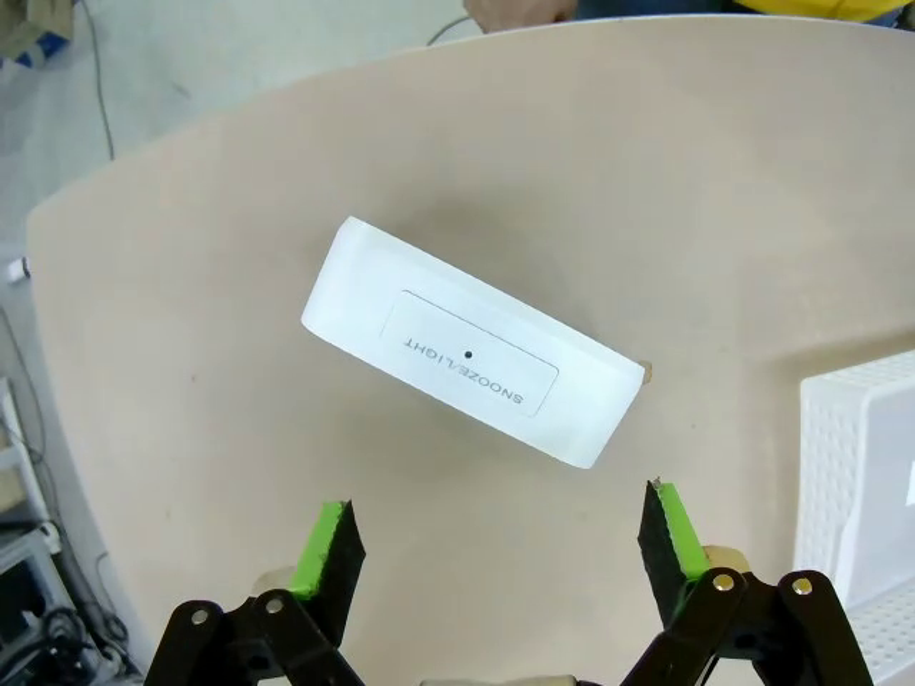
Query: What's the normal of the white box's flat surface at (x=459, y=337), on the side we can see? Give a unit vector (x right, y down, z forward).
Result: [-0.06, 0.11, -0.99]
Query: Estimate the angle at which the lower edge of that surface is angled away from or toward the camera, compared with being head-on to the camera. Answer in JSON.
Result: {"direction": "away", "degrees": 6}
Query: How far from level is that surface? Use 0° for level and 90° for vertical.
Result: 0 degrees.
